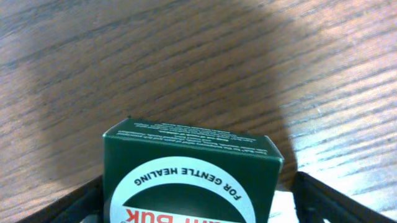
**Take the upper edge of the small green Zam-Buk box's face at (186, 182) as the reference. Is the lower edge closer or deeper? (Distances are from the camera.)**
deeper

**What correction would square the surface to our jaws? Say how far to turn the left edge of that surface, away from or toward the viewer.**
turn it toward the viewer by 3 degrees

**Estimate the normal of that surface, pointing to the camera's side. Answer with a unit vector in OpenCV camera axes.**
x=-0.06, y=0.18, z=-0.98

